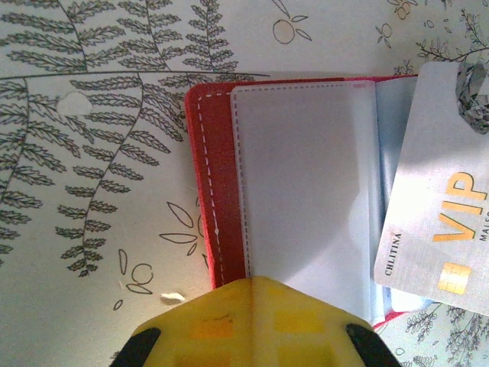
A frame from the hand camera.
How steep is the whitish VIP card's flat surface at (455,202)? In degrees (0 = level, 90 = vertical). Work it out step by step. Normal (right, down, forward): x=-0.49, y=0.11, z=-0.87
Up: x=0.46, y=0.06, z=-0.89
Result: 57 deg
